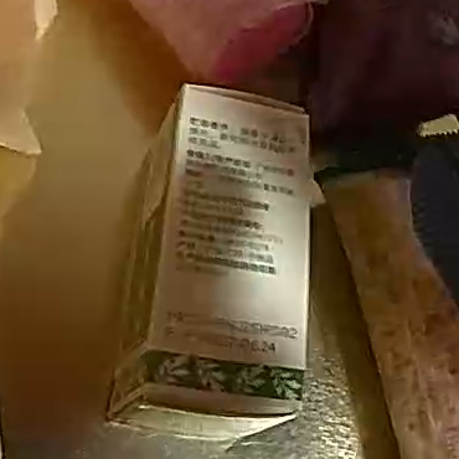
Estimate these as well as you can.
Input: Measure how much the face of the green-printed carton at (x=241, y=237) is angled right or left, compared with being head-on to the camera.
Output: Right by 21°.
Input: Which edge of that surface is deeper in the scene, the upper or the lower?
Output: Upper.
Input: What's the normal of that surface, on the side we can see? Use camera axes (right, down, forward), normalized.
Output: [0.32, -0.37, -0.87]
